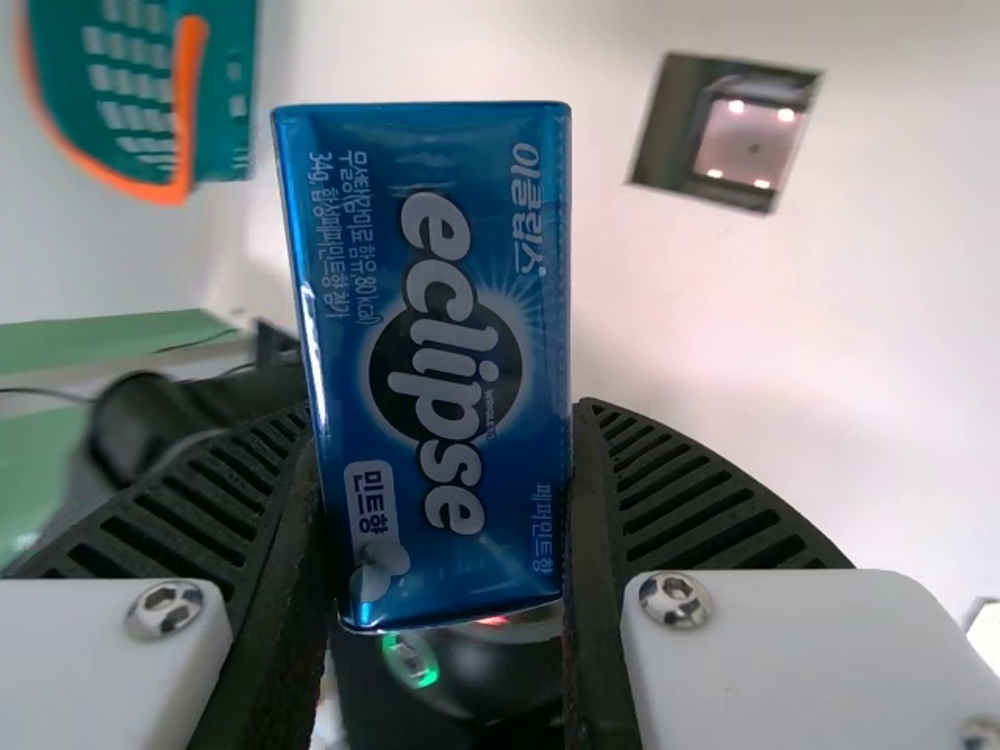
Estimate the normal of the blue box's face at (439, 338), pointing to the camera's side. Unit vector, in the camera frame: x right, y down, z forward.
x=0.14, y=0.26, z=-0.96
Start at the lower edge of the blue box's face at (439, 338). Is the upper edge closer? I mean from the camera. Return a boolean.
True
